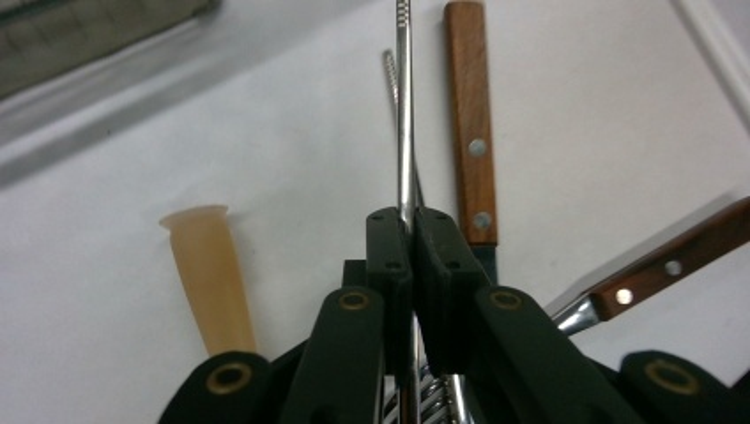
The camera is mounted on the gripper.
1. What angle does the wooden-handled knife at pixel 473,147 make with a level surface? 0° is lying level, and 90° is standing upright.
2°.
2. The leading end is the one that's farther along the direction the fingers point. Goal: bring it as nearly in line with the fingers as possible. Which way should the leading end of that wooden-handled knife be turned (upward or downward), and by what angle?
Turn it down by 67°.
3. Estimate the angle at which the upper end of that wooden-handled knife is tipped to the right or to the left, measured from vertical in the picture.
Left by 4°.
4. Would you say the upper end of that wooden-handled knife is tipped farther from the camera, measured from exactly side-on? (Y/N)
Y
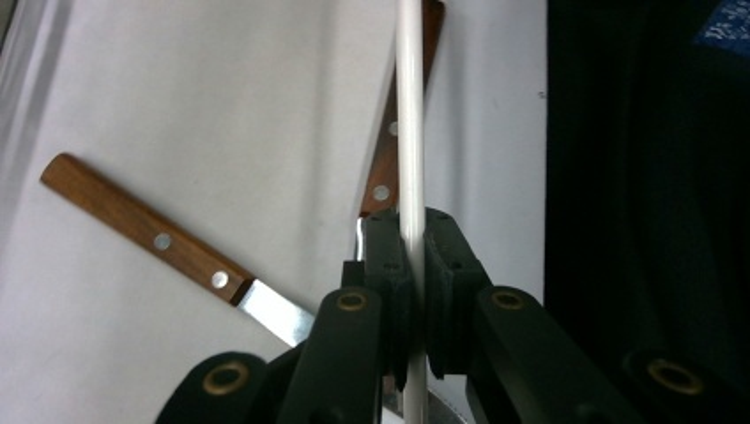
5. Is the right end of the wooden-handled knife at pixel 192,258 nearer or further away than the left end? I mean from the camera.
Nearer.
